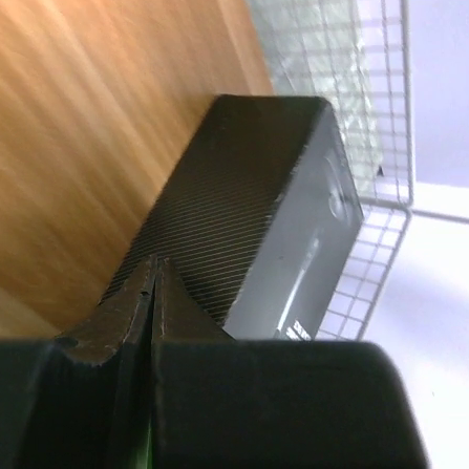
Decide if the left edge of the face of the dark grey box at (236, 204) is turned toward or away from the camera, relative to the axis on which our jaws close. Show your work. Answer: Normal (right, down, forward): [-0.27, -0.44, -0.85]
Line between the fingertips: [0.99, 0.00, 0.14]
Result: away from the camera
